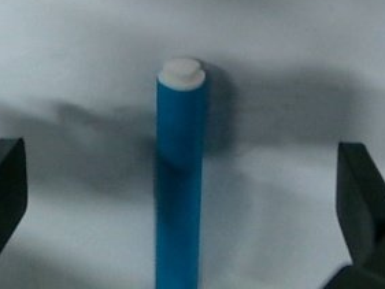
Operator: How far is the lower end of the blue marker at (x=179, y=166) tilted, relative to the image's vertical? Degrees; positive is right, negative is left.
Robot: -3
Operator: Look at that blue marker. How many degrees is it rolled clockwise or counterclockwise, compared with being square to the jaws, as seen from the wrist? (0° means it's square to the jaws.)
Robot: 5° clockwise
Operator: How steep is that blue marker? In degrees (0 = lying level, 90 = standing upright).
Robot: 0°
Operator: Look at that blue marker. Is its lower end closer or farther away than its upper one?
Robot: farther away
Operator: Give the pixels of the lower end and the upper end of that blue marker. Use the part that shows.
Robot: (x=172, y=288) and (x=185, y=59)
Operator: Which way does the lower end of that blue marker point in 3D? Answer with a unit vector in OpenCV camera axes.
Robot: x=-0.05, y=0.85, z=0.53
